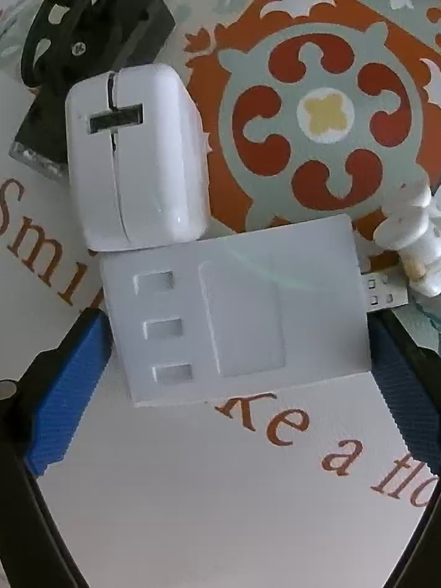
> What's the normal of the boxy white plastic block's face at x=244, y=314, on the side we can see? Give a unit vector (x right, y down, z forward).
(-0.09, 0.11, -0.99)
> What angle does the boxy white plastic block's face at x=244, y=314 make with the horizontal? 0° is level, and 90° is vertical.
2 degrees
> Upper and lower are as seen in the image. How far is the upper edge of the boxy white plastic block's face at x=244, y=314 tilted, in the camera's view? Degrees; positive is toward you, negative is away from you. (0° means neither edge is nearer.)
9
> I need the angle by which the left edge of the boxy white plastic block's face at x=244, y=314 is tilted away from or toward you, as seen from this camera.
2 degrees away
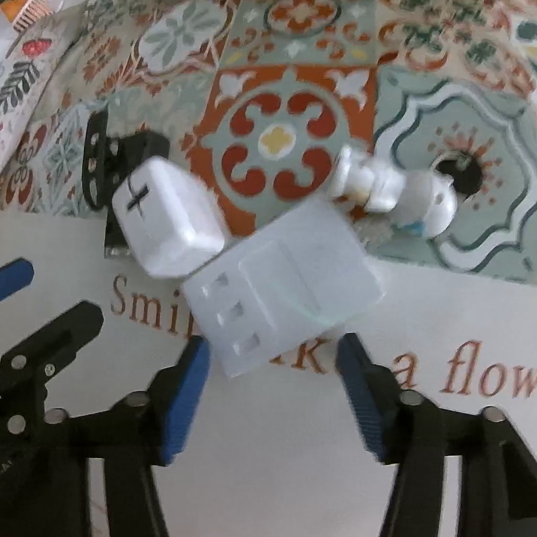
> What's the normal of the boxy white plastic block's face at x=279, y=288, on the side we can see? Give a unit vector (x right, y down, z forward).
(-0.30, -0.01, -0.95)
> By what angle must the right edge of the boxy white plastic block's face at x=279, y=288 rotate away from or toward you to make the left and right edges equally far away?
turn it 15 degrees away from me
